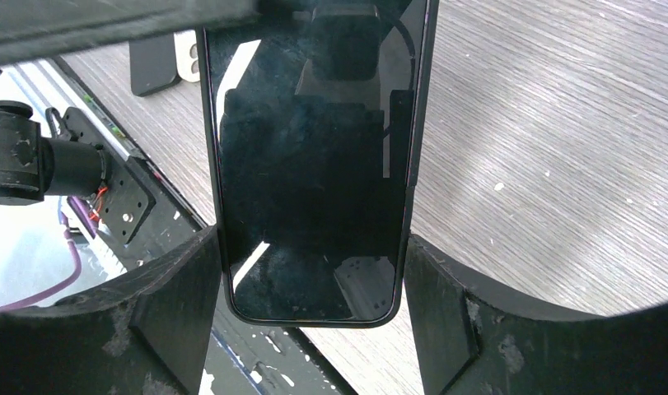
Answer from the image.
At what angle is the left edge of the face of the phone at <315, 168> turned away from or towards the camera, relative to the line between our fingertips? 2 degrees away.
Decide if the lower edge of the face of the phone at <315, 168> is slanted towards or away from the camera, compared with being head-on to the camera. Away.
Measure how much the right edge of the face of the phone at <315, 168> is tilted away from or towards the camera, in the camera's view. 3 degrees towards.
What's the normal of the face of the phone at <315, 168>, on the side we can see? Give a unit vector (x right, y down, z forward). [0.00, 0.37, -0.93]
